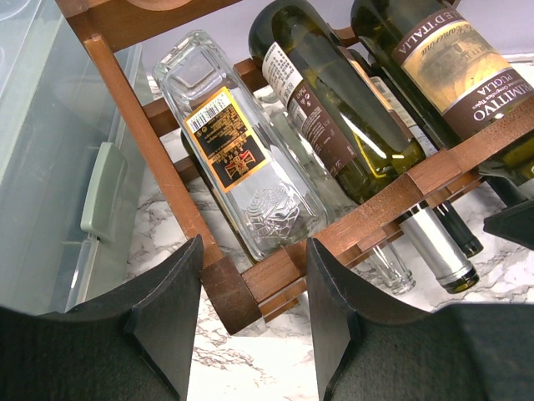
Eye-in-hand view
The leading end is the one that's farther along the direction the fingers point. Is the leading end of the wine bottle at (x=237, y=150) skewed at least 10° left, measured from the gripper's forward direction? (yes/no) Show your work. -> Ends: upper (x=174, y=42); lower (x=293, y=245)
Axis, lower to upper (right, down, forward): (-0.49, -0.84, 0.23)
Fingers: (0.00, -0.76, 0.65)
Result: yes
